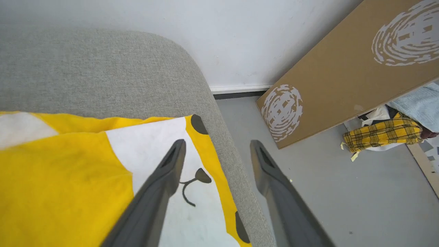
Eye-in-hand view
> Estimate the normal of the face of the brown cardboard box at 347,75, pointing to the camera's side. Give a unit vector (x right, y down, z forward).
[-0.82, 0.15, -0.55]
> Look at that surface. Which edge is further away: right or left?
left
